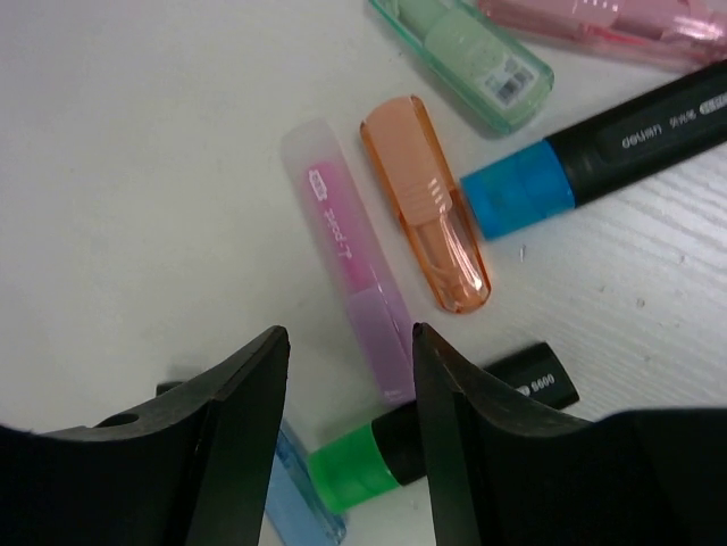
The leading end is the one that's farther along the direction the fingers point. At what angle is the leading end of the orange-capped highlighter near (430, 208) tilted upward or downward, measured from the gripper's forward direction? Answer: Up by 37 deg.
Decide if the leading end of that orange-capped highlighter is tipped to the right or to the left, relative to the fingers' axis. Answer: Left.
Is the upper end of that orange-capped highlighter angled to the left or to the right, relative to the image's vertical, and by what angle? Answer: Left by 23 deg.
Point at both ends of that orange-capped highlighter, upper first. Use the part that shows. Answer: (385, 103) and (473, 310)
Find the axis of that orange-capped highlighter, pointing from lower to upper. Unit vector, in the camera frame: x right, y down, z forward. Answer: [-0.38, -0.92, 0.05]
